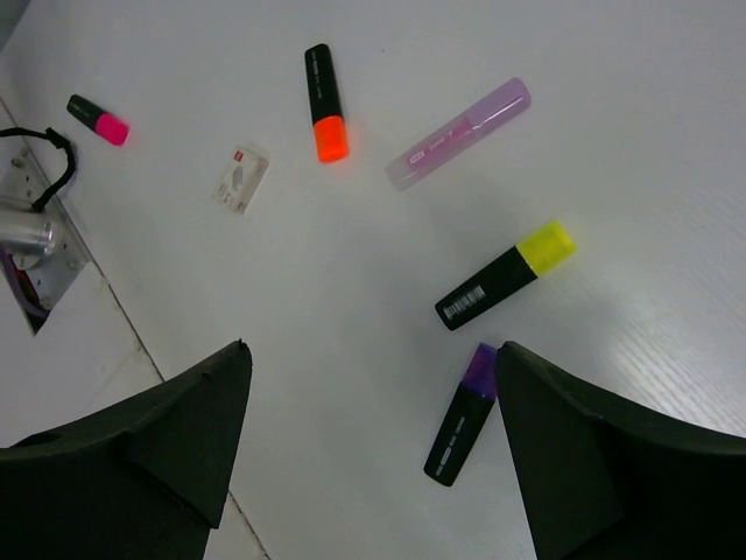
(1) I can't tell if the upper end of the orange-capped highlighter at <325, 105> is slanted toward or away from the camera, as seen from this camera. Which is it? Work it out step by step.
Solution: Ends: upper <315, 44>; lower <334, 162>
Axis, lower to upper (right, down, forward): x=-0.17, y=-0.97, z=0.19
Result: away
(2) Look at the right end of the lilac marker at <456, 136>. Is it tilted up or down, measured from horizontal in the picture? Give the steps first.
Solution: Ends: right <527, 89>; left <391, 180>
Result: up
